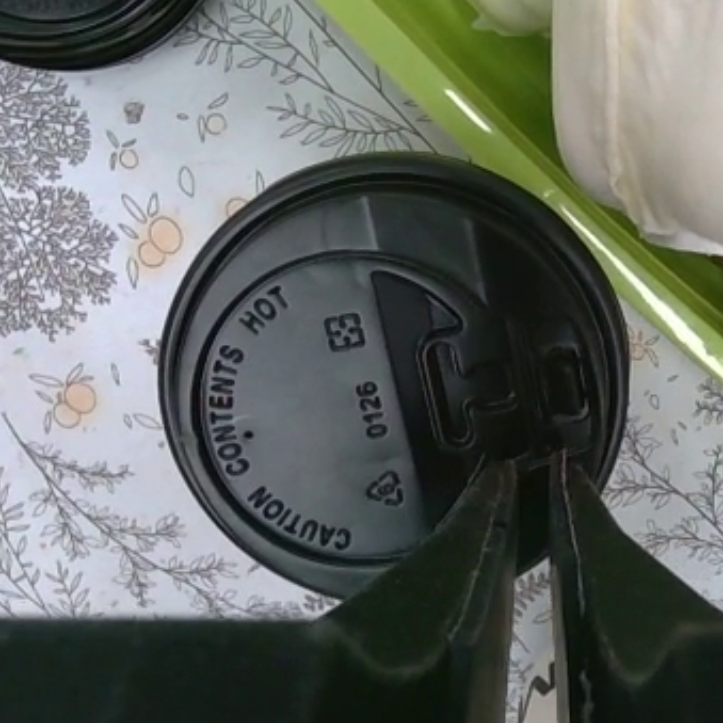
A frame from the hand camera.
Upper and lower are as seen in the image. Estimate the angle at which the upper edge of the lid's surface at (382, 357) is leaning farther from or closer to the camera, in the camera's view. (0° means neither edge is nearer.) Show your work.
Normal (right, down, forward): (-0.19, 0.25, -0.95)
Result: Closer by 15°

